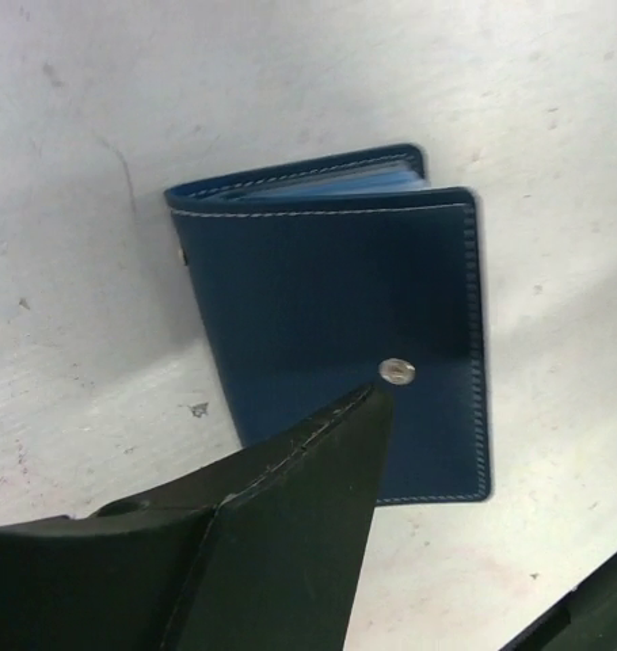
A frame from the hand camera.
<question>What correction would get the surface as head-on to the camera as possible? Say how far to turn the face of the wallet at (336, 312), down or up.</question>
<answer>Turn it 26 deg up</answer>
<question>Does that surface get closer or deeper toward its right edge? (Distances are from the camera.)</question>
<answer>Closer</answer>
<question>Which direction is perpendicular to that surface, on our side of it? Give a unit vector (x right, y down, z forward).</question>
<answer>[-0.28, 0.44, -0.85]</answer>
